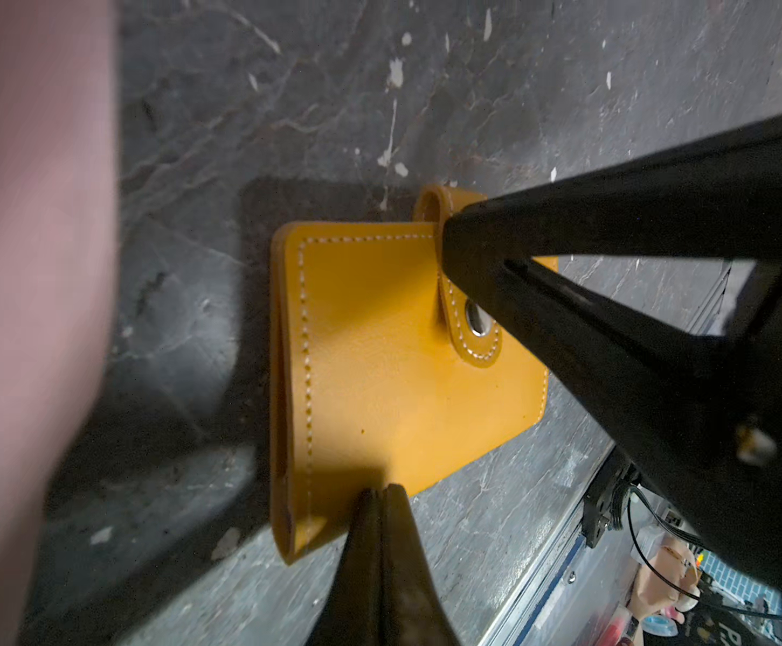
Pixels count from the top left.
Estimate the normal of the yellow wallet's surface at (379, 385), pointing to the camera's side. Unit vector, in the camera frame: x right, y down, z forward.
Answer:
(0.63, 0.15, -0.76)
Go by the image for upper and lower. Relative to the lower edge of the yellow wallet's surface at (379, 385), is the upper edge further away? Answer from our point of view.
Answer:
no
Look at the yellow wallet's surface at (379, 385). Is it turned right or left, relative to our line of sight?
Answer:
right
